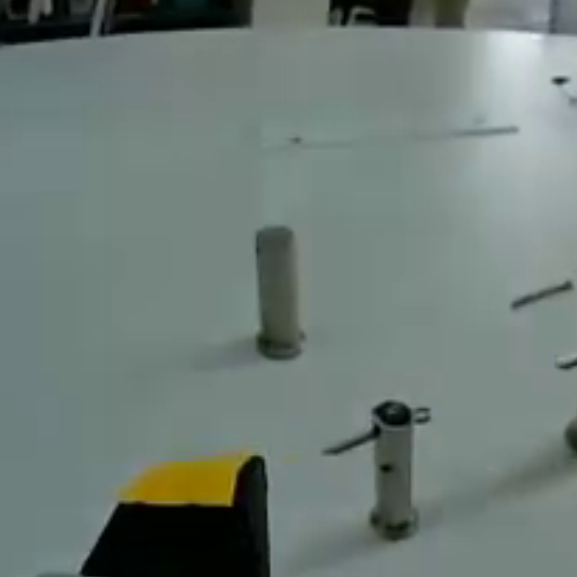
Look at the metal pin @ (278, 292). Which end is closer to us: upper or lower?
The upper end

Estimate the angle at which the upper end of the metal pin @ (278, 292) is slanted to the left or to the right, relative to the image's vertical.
2° to the left

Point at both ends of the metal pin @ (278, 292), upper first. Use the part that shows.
(276, 226) and (281, 358)

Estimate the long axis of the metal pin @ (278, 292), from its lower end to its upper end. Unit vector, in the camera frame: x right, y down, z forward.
[-0.01, -0.84, -0.54]

